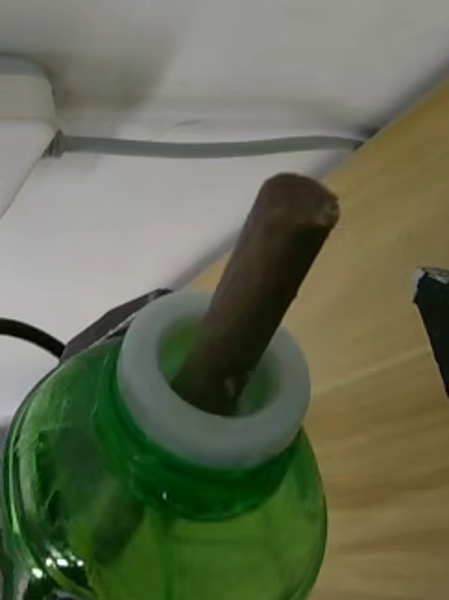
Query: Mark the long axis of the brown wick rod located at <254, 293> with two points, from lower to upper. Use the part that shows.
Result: <200, 409> and <306, 177>
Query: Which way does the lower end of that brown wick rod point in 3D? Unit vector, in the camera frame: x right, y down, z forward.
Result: [-0.34, 0.78, 0.52]
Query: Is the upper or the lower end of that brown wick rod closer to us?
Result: Upper.
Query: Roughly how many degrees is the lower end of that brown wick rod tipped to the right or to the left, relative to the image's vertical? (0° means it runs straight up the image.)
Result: 25 deg left.
